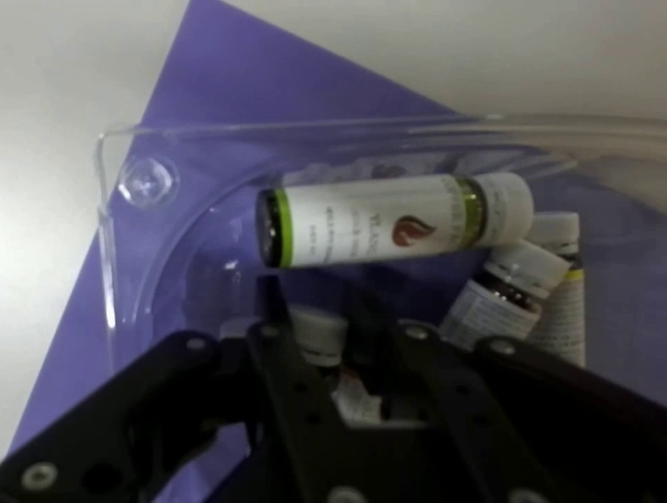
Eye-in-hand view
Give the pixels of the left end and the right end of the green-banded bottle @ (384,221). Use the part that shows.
(256,232) and (534,207)
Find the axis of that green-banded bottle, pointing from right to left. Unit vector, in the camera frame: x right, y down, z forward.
[-0.95, 0.09, -0.30]
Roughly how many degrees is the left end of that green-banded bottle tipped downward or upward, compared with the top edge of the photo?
Down by 5°
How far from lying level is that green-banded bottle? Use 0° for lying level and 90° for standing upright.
1°
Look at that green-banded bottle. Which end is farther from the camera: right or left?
Right
